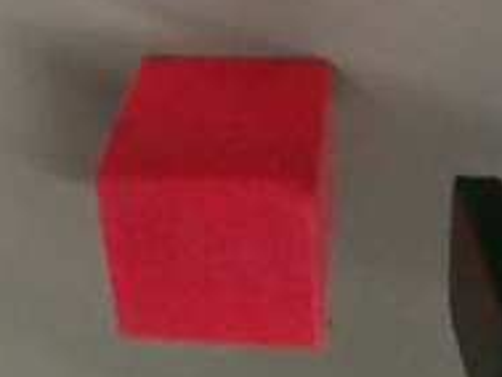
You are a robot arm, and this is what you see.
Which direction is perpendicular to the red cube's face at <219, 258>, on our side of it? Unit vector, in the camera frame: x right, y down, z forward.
x=-0.14, y=0.61, z=-0.78
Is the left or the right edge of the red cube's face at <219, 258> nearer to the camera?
Right
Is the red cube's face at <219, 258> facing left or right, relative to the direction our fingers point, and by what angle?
Left by 8 deg
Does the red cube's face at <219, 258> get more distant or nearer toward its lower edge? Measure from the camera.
More distant
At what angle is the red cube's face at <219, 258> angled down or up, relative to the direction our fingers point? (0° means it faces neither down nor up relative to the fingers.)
Down by 15 deg
